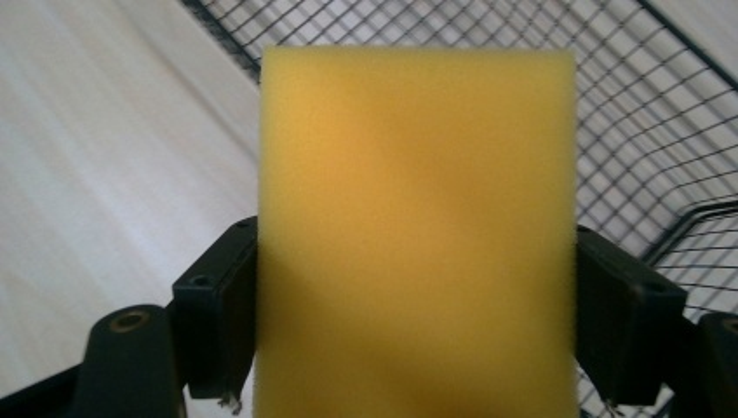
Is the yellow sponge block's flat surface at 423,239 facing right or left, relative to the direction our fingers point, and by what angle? Left by 1°
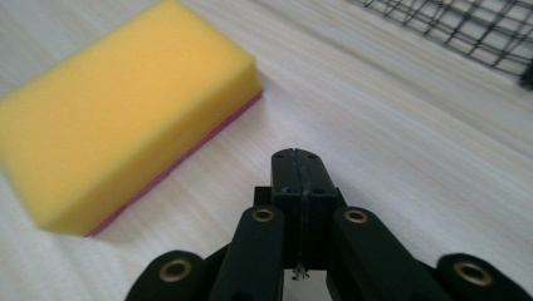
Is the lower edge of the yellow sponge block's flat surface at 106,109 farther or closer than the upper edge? Closer
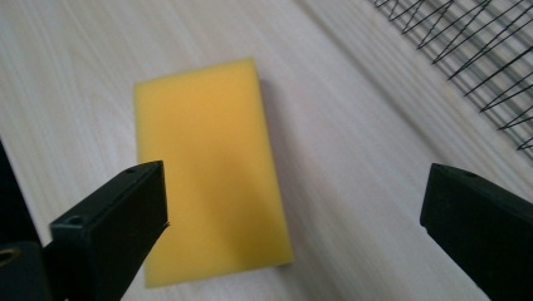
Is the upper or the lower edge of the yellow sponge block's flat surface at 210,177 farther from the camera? Upper
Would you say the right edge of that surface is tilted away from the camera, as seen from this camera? Nope
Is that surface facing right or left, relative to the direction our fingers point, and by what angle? Left by 7°
